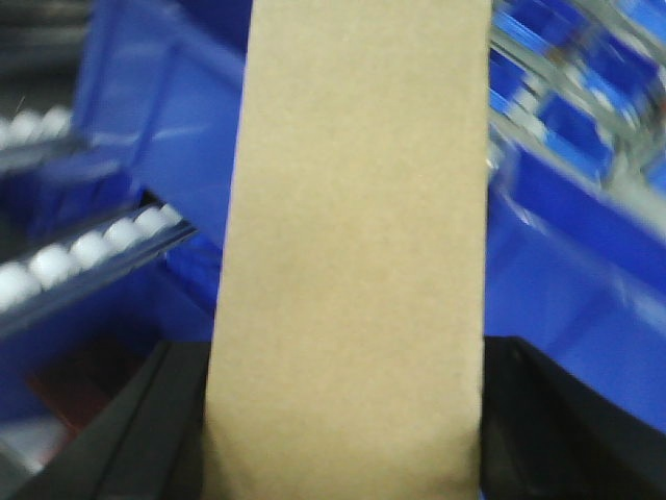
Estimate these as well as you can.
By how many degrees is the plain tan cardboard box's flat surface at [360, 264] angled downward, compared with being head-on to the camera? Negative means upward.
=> -6
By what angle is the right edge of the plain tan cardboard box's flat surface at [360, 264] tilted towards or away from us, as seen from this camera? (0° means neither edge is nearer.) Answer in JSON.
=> {"direction": "none", "degrees": 0}
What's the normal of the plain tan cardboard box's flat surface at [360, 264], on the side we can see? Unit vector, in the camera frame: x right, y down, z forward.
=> (-0.06, -0.14, -0.99)
